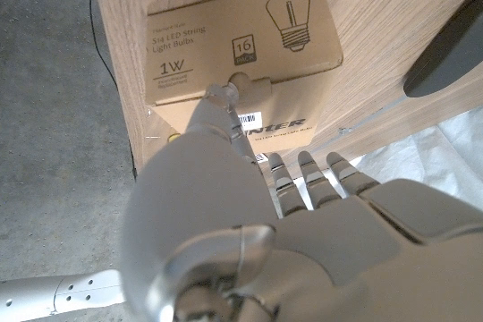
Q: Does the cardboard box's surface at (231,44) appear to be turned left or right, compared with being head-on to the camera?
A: left
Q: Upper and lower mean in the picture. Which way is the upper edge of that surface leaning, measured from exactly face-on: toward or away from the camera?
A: away
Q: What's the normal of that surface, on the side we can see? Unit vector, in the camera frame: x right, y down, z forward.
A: x=-0.22, y=-0.28, z=-0.93
